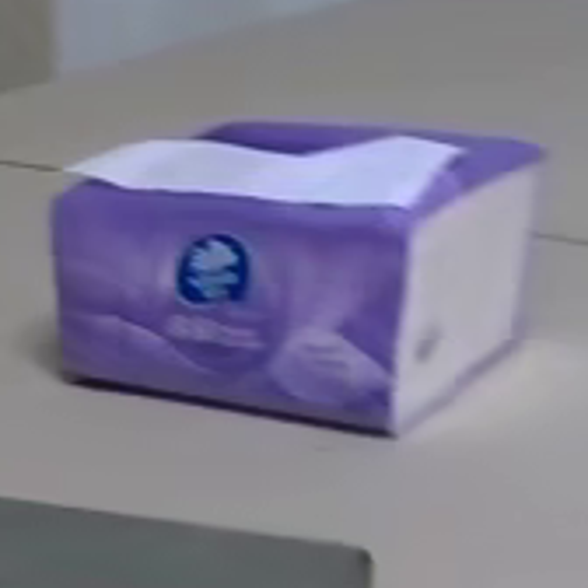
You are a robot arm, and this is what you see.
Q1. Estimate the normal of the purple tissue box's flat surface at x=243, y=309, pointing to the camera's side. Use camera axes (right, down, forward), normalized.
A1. x=-0.45, y=0.22, z=-0.87

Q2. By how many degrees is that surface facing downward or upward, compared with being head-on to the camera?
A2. 15° down

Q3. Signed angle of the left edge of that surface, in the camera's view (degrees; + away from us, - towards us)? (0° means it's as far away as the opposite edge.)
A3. 29

